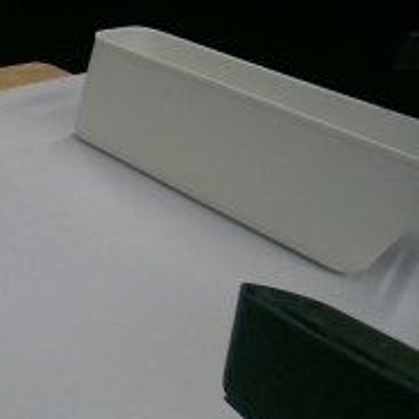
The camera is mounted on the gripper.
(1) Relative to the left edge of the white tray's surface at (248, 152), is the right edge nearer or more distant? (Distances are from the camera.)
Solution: nearer
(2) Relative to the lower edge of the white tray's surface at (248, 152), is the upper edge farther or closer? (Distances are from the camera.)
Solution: closer
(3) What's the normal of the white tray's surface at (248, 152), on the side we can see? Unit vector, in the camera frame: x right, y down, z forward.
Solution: [-0.38, 0.32, -0.87]
